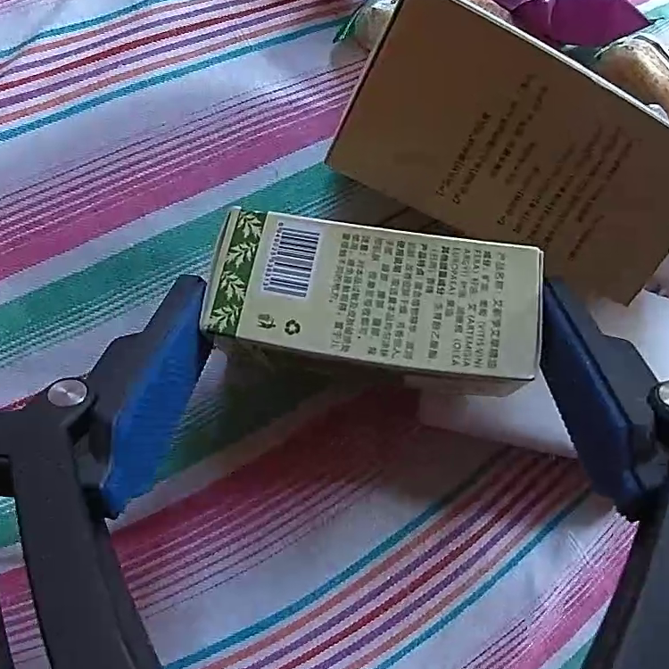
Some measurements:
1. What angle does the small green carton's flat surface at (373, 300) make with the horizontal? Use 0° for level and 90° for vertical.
18°
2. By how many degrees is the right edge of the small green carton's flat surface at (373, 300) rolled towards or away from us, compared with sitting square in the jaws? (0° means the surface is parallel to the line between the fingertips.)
0°
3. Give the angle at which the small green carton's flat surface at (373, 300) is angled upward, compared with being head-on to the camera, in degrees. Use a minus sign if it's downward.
17
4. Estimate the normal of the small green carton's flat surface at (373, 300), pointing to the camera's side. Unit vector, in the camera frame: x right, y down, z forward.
(-0.04, -0.24, -0.97)
